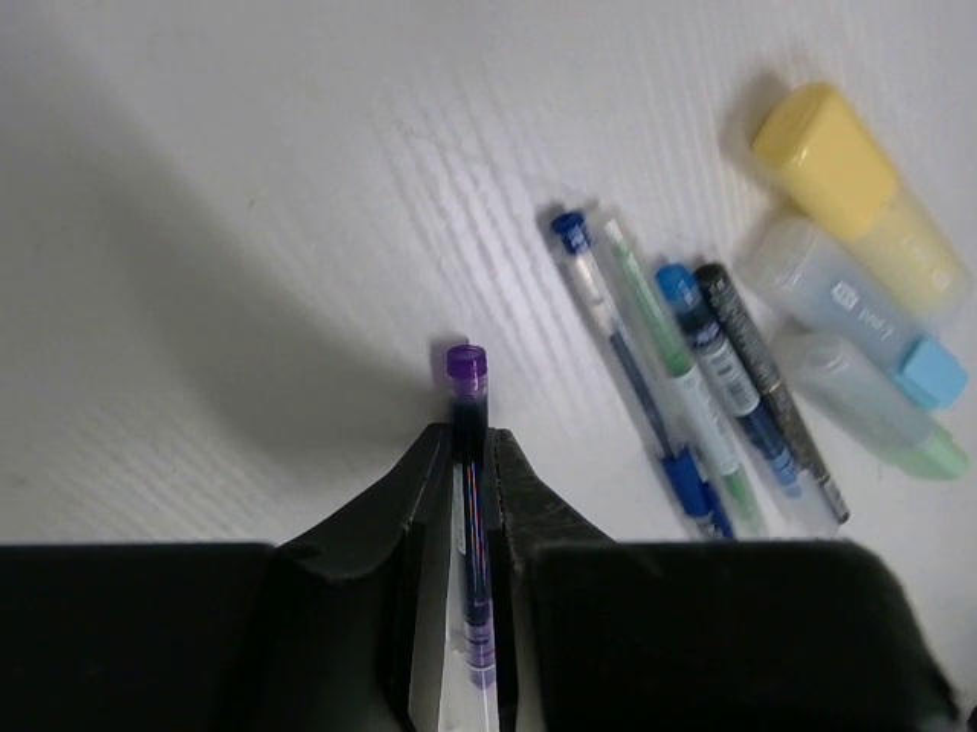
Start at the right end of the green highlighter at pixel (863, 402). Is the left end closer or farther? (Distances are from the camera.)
closer
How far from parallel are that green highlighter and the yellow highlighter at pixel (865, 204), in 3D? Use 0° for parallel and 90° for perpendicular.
5 degrees
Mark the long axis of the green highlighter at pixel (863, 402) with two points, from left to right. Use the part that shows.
(783, 334) and (956, 480)
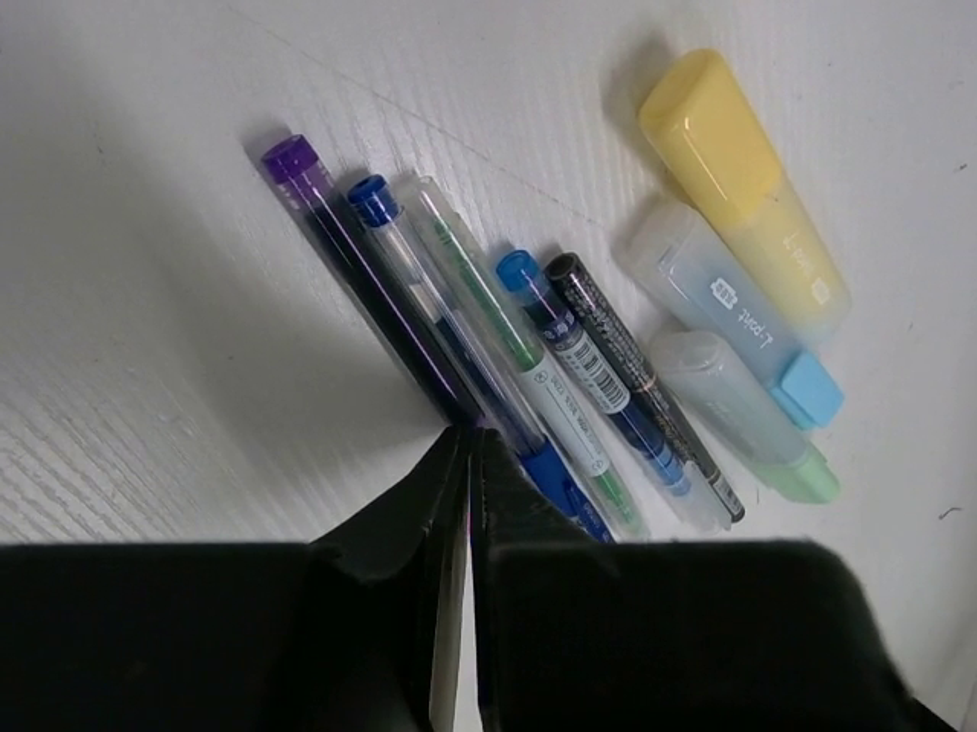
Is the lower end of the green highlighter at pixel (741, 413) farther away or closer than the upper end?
farther away
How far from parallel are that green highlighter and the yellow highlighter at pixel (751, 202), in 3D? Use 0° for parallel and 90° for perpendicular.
4 degrees
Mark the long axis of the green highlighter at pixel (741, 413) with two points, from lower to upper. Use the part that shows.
(822, 505) and (668, 330)
